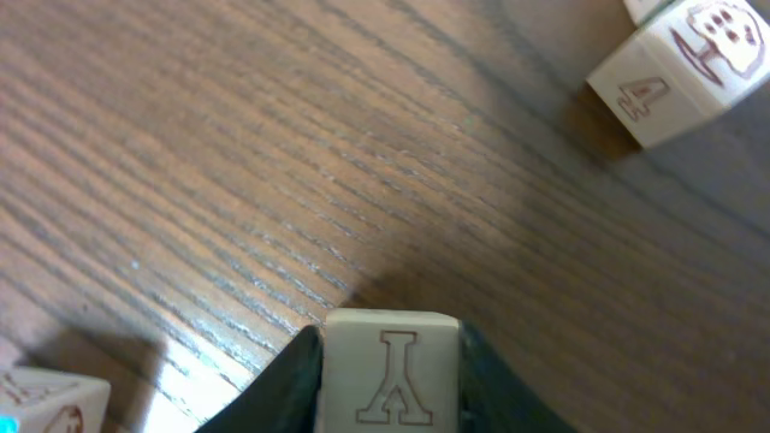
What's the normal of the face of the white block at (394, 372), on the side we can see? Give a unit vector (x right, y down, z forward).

(0.05, -0.19, -0.98)

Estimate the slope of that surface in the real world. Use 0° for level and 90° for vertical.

2 deg

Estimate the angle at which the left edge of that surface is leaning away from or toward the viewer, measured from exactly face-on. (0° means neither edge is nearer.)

4 deg toward

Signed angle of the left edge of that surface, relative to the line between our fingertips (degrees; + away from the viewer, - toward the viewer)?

-3

